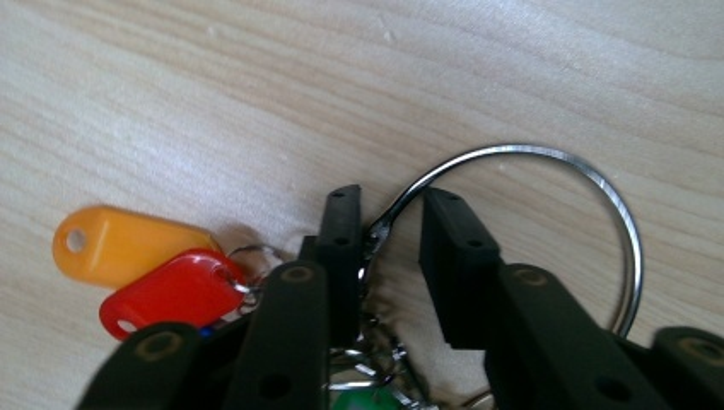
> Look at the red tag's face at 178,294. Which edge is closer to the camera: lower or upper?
the upper edge
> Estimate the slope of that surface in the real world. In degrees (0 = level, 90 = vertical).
8 degrees
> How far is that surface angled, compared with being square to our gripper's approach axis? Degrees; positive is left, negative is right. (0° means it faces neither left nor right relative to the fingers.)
4
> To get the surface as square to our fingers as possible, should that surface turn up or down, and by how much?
turn it up by 2 degrees
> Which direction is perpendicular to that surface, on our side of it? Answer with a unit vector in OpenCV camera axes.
x=-0.06, y=0.34, z=-0.94
